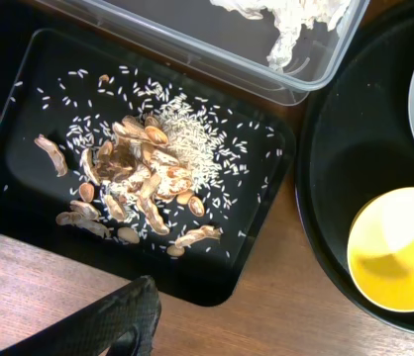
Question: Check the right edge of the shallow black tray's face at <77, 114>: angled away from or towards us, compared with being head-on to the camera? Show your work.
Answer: Normal (right, down, forward): [-0.22, 0.10, -0.97]
Result: Towards.

